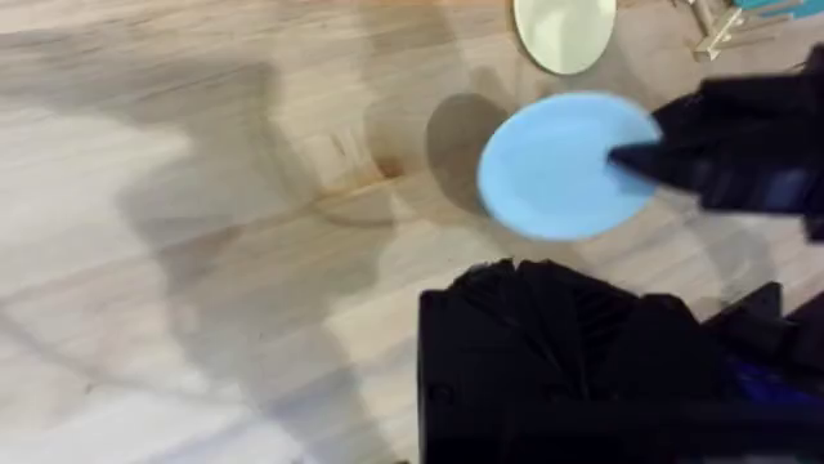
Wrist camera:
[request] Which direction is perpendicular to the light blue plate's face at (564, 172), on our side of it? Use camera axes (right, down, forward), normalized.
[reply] x=-0.14, y=0.63, z=-0.76
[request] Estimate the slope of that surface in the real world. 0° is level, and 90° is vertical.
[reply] 44°
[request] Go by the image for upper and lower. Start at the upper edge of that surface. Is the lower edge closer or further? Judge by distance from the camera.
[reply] further
